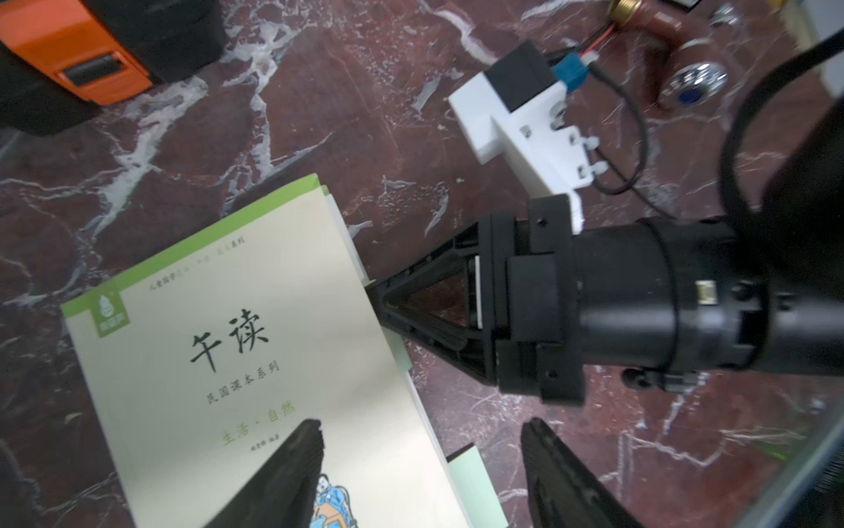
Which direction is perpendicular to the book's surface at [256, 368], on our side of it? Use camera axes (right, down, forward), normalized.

x=-0.02, y=-0.05, z=-1.00

